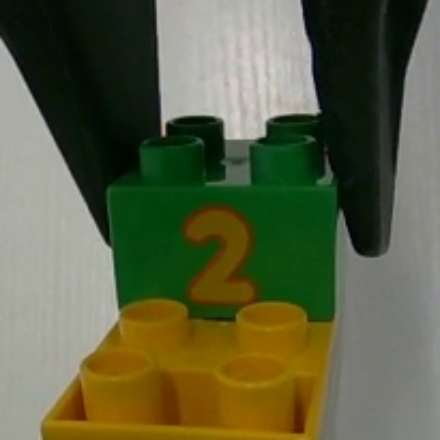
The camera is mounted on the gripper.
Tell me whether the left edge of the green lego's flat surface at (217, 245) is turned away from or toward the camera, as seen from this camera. away
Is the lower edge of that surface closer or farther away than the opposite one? farther away
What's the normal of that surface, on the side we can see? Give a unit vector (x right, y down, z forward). [-0.14, 0.21, -0.97]
